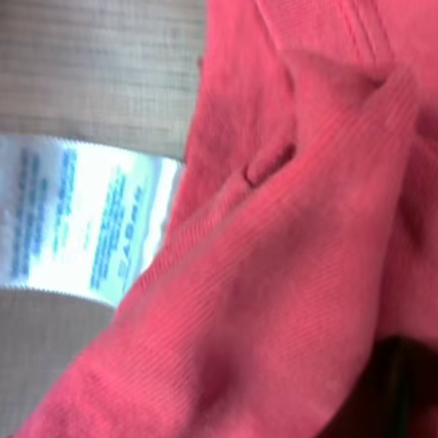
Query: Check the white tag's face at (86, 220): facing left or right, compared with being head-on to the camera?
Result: left
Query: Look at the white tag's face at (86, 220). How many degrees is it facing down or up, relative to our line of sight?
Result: 5 degrees down
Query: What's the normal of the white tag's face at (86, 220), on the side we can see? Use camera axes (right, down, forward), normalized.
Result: [-0.39, 0.08, -0.92]
